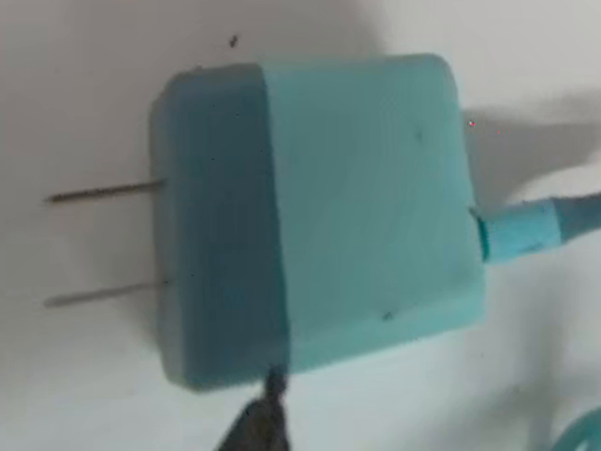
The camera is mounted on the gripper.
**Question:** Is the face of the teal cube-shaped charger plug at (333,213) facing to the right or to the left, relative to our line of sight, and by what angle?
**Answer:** right by 18 degrees

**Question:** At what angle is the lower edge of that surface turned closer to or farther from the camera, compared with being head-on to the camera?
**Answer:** closer by 4 degrees

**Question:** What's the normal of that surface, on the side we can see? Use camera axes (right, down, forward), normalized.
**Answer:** x=0.28, y=-0.06, z=-0.96

